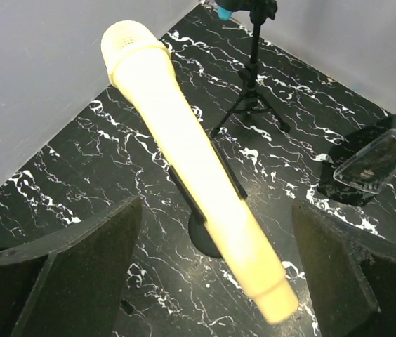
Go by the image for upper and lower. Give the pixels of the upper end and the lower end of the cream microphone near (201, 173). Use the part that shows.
(113, 24) and (286, 318)
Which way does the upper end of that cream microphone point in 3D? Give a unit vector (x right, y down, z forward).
(-0.50, -0.85, 0.19)
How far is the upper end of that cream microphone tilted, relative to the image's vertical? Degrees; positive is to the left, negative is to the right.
31
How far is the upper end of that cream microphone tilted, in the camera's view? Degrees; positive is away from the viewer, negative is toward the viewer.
14
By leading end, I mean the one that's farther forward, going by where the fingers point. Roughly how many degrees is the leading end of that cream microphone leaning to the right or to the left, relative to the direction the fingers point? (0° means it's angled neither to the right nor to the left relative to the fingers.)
Left by 35 deg.
